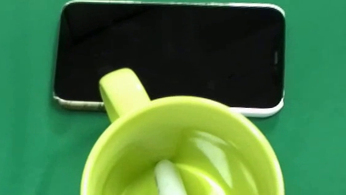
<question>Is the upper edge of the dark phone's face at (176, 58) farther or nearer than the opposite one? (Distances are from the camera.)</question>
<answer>Farther</answer>
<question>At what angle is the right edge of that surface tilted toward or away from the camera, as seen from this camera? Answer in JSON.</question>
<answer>{"direction": "away", "degrees": 2}</answer>
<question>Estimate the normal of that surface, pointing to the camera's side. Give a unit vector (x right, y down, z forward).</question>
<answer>(0.03, -0.42, -0.91)</answer>
